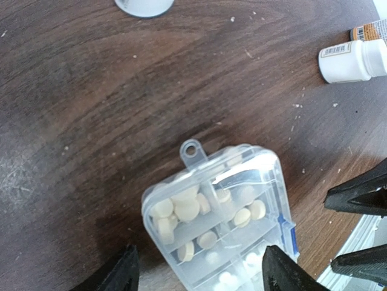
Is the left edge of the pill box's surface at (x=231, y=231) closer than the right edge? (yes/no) yes
